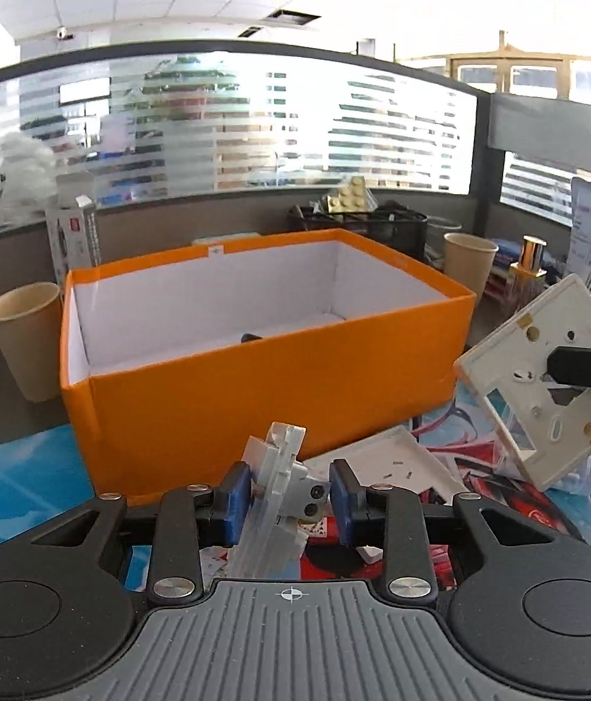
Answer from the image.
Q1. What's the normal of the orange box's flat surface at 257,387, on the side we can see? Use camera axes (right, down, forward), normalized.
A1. (0.45, 0.44, -0.78)

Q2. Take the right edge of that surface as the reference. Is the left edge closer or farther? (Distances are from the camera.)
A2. closer

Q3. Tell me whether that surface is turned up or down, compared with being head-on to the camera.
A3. down

